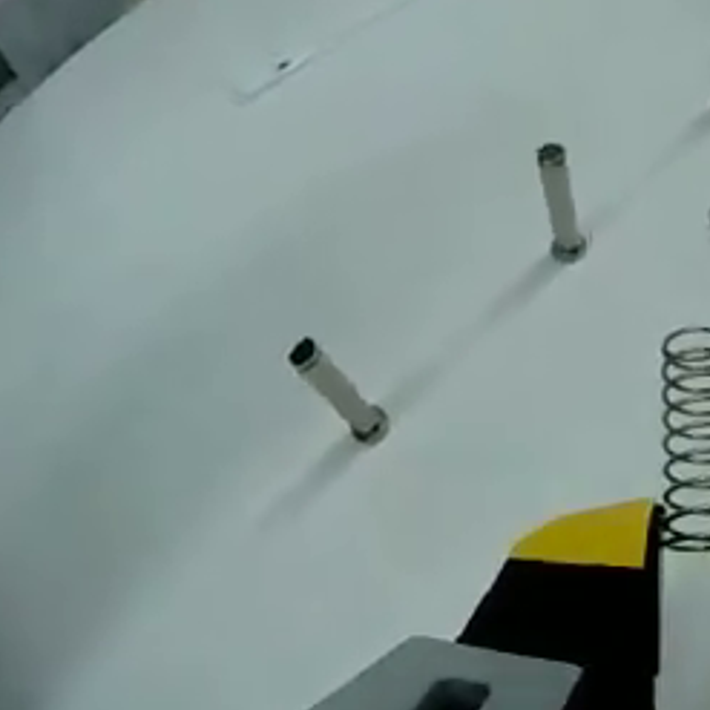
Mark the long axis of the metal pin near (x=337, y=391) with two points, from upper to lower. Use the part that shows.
(x=295, y=345) and (x=382, y=436)
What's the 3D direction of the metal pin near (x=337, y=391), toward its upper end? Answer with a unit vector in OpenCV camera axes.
(-0.44, -0.51, -0.74)
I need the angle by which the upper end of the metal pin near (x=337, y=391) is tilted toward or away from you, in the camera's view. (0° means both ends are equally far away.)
50 deg toward me
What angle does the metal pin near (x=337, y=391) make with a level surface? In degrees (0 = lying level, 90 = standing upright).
89 deg
